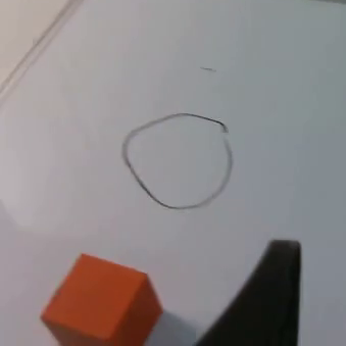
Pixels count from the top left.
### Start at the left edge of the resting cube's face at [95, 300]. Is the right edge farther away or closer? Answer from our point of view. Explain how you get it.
Normal (right, down, forward): [-0.18, -0.62, -0.76]
Result: closer

